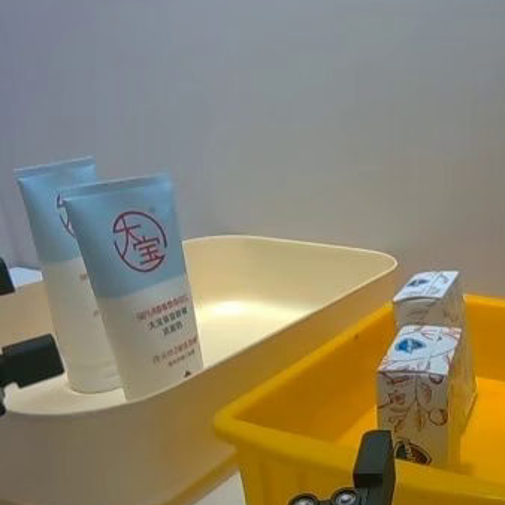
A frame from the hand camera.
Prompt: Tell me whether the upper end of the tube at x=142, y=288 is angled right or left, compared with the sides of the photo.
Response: Left.

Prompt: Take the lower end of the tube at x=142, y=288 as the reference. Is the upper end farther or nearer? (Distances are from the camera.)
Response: Nearer.

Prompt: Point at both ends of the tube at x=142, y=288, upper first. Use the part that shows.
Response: x=115, y=179 and x=167, y=390

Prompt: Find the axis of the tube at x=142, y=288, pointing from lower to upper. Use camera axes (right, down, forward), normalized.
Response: (-0.12, -0.95, -0.30)

